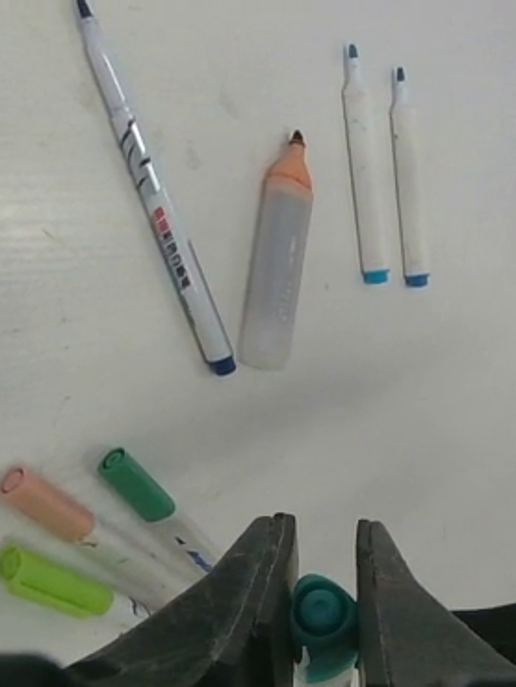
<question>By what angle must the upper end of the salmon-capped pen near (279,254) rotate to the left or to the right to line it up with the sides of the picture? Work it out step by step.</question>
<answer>Ends: upper (298,131); lower (261,368)
Result: Turn it 9° left.</answer>
